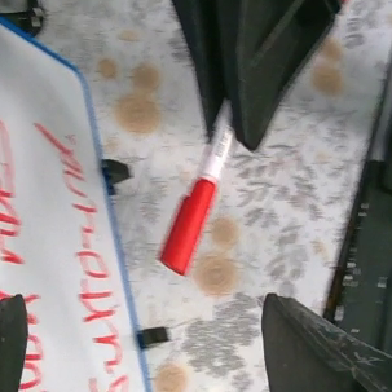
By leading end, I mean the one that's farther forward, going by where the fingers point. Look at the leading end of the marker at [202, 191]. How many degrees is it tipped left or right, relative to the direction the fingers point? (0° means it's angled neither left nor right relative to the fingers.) 23 deg right
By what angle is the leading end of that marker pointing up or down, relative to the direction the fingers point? 18 deg up
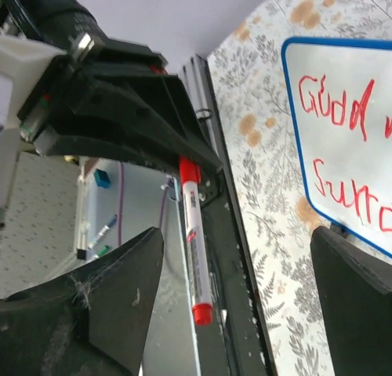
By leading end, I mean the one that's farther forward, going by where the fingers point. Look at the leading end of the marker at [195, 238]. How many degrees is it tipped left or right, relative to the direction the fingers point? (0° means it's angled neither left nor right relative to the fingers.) 10 deg left
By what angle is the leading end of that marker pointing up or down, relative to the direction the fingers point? 6 deg down
